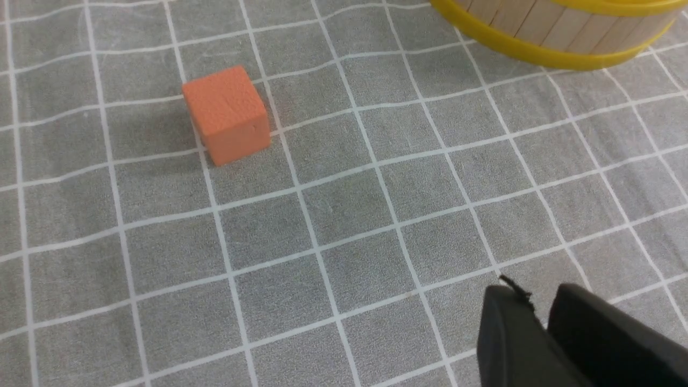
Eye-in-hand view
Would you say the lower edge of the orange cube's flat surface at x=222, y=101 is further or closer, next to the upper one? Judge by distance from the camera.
Closer.

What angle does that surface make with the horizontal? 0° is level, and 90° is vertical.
1°.

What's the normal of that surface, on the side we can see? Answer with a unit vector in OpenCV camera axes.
[0.14, -0.41, -0.90]

